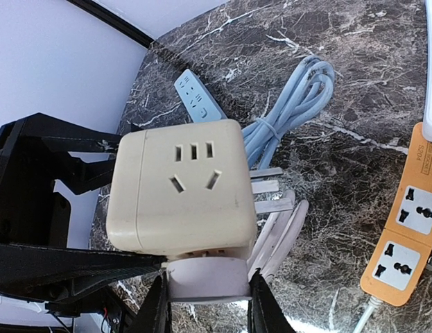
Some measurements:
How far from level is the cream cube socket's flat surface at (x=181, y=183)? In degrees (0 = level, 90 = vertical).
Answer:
37 degrees
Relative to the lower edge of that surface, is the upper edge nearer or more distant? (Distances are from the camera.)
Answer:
more distant
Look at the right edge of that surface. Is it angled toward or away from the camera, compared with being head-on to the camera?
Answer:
toward
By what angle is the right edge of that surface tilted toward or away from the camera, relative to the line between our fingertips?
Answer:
toward by 4 degrees
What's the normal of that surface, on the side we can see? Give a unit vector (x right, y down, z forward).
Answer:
[-0.08, -0.55, -0.83]
